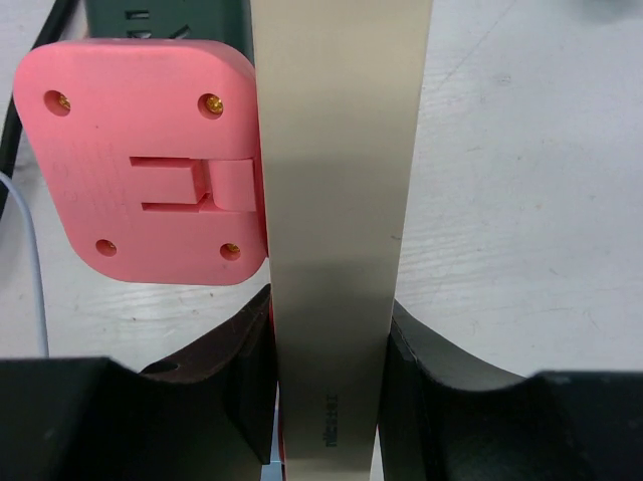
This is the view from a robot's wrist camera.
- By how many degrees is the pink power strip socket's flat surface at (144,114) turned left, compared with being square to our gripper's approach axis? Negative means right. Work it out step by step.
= Normal (right, down, forward): x=-0.05, y=0.52, z=-0.85
Fingers: x=0.01, y=-0.76, z=0.65
Result: 2
